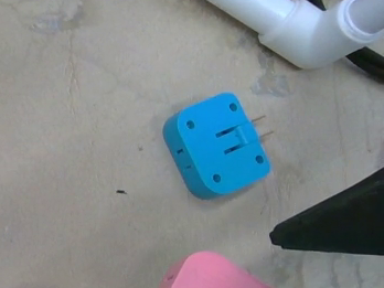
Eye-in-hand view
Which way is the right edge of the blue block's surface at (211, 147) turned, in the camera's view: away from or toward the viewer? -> Away
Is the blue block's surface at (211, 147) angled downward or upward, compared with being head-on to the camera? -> Up
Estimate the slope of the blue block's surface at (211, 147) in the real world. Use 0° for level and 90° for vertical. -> 0°
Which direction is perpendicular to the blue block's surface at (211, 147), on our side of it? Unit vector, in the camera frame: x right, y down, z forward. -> (0.57, -0.29, -0.77)
